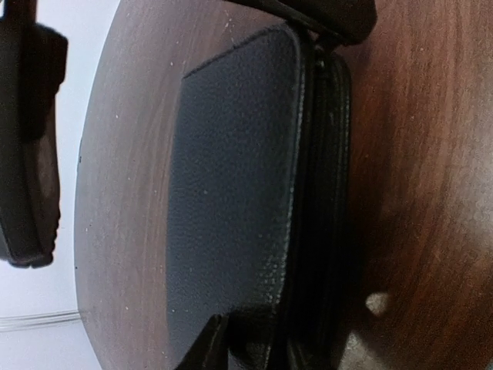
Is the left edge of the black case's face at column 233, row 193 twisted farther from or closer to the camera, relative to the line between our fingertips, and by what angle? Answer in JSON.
{"direction": "farther", "degrees": 48}

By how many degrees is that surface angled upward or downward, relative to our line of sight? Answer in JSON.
{"direction": "up", "degrees": 2}

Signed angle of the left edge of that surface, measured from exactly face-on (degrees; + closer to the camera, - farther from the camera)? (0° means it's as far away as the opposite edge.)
-53

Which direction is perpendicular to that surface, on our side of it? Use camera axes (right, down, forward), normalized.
[-0.76, -0.04, -0.65]

